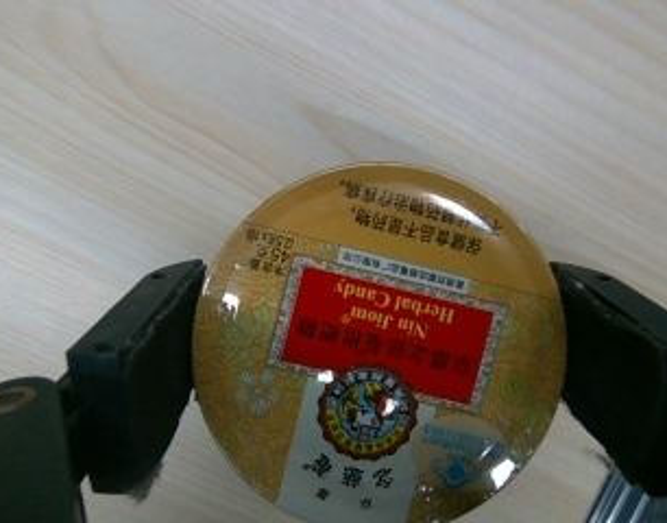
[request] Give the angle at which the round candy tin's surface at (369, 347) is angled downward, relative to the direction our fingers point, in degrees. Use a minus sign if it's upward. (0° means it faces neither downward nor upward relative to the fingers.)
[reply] -17
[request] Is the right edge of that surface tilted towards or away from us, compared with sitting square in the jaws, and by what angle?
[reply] 1° away.
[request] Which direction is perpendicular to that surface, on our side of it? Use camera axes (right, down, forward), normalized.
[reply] (0.03, 0.02, -1.00)
